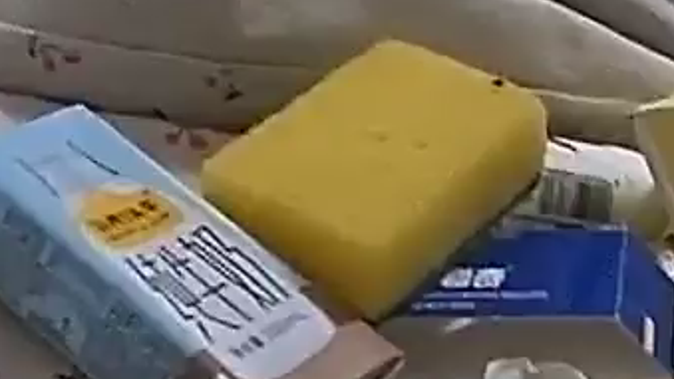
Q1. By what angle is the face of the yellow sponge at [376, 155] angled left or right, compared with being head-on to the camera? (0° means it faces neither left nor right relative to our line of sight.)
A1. Left by 1 degree.

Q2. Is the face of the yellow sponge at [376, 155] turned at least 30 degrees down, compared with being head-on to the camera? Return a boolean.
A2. False

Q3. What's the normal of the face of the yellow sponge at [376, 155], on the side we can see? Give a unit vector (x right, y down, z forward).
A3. (-0.03, -0.76, -0.64)

